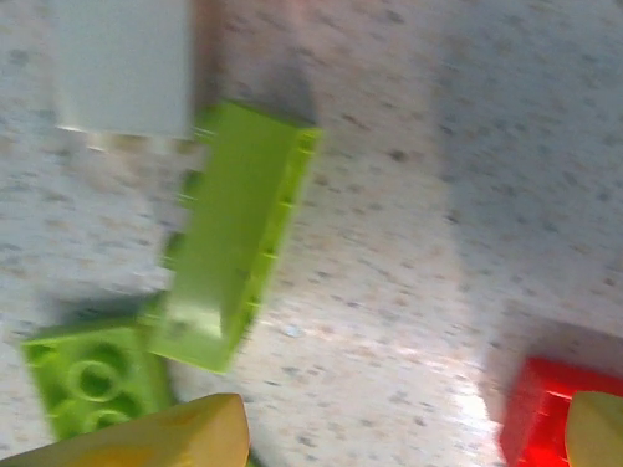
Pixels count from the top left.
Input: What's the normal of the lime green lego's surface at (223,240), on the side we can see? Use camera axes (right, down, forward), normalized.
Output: x=-0.10, y=0.22, z=-0.97
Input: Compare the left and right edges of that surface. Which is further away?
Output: Left.
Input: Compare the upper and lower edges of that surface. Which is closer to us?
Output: Upper.
